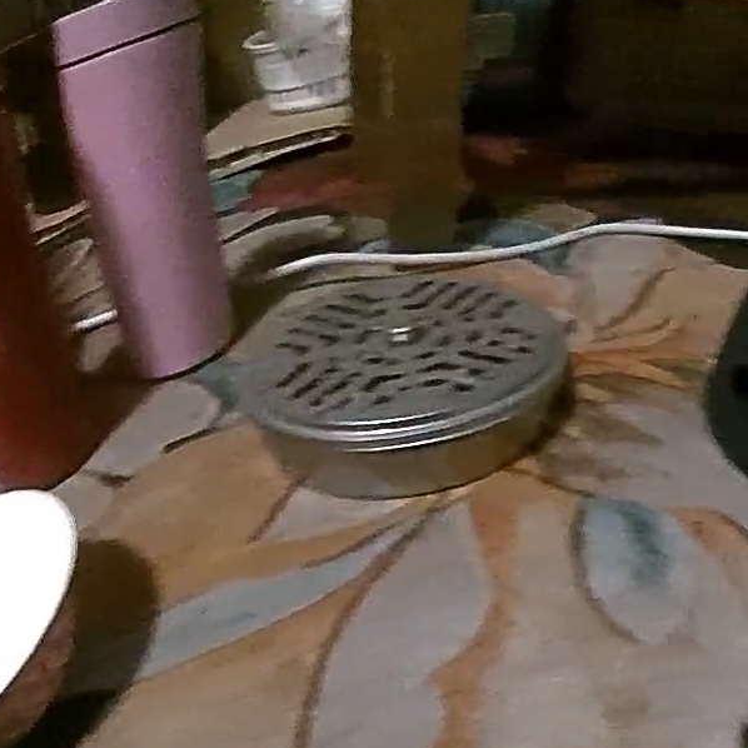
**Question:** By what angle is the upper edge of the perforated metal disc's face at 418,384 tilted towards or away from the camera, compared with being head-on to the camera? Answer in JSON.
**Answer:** {"direction": "away", "degrees": 57}

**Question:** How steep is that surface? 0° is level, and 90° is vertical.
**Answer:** 2°

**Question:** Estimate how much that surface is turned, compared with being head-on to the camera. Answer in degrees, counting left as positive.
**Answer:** 8

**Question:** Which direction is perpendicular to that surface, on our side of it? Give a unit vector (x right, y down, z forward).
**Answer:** x=-0.12, y=-0.84, z=-0.53

